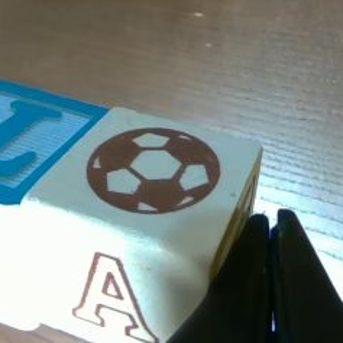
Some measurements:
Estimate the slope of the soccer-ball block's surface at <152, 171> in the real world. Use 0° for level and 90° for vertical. 66 degrees.
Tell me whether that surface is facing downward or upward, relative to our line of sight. Up.
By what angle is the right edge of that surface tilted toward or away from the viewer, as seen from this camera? 0 degrees.
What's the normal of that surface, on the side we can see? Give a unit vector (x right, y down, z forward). x=0.03, y=-0.75, z=-0.66
